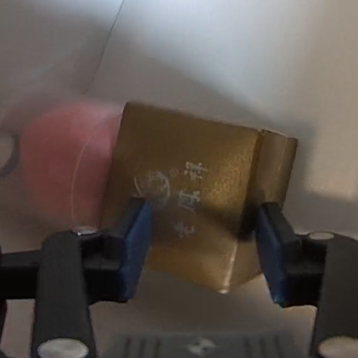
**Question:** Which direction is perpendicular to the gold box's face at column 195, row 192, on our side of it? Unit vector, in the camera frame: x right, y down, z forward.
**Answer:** (-0.45, -0.01, -0.89)

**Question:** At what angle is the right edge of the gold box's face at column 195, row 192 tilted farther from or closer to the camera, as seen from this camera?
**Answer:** 25° closer to the camera

